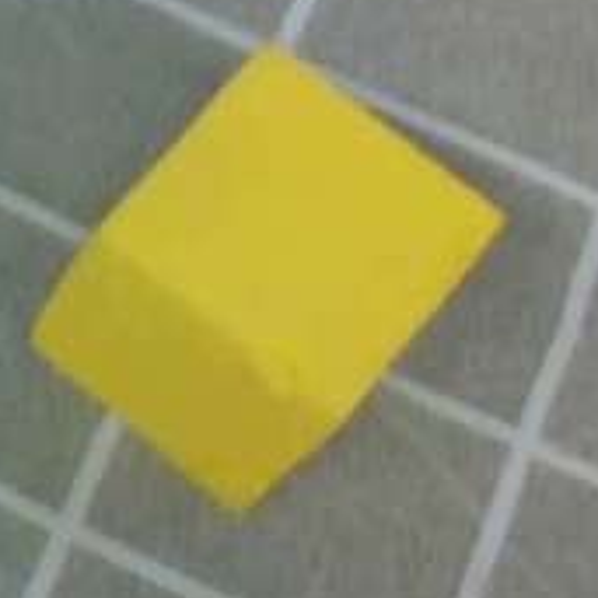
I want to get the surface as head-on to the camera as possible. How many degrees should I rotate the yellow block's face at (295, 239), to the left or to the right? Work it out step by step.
Normal (right, down, forward): (0.34, -0.40, -0.85)
Result: turn it to the left by 22 deg
